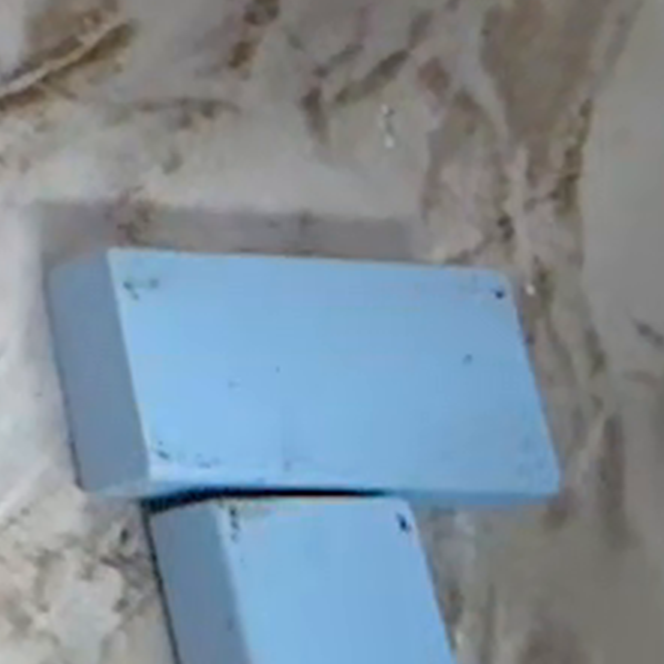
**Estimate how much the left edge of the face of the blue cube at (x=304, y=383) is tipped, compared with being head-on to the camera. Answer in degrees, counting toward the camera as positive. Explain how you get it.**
Normal (right, down, forward): (0.61, -0.25, -0.76)
Result: 38

